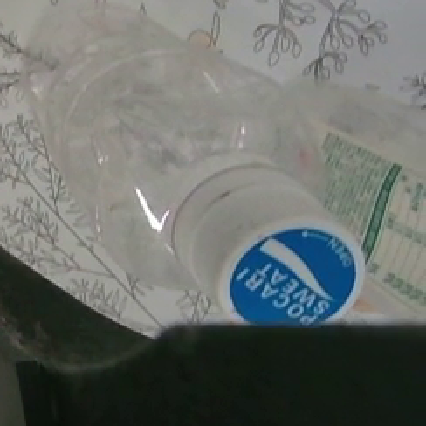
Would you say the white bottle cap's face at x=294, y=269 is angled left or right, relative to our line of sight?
right
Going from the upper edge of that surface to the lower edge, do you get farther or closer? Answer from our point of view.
farther
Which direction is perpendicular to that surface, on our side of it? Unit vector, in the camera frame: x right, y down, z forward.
x=0.35, y=0.39, z=-0.85
